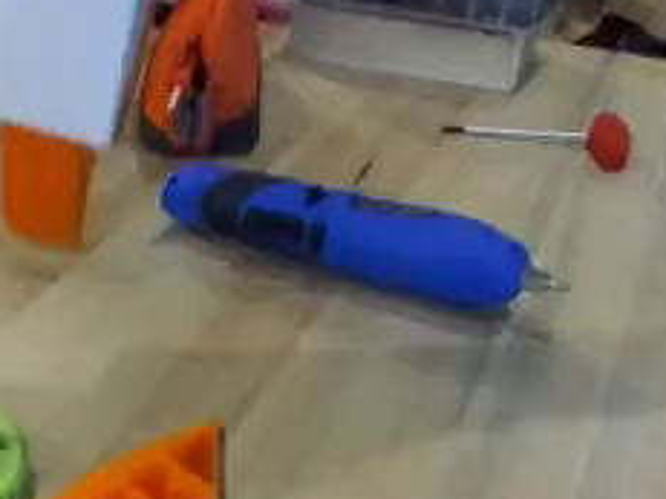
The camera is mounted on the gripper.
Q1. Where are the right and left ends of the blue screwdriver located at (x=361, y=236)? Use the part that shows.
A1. (x=565, y=291) and (x=164, y=183)

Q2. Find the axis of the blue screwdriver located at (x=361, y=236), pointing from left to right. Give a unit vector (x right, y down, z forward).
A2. [0.91, 0.26, -0.34]

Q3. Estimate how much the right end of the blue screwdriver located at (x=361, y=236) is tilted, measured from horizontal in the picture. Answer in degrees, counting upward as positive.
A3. -15

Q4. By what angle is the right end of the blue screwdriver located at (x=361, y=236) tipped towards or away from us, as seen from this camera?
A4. 19 degrees towards us

